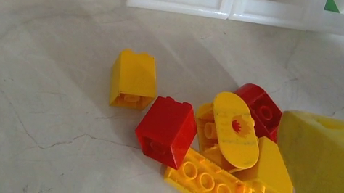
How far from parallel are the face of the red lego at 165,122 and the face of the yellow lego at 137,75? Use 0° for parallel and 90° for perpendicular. 33 deg.
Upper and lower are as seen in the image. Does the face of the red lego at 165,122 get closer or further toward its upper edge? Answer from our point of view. Further.
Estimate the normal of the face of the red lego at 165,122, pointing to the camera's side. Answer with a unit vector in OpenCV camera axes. [-0.07, -0.65, -0.76]
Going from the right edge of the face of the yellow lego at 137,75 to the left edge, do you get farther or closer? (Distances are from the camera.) Closer.
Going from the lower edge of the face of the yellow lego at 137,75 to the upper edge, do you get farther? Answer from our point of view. Yes.
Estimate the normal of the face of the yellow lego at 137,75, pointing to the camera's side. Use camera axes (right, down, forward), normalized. [0.42, -0.36, -0.83]
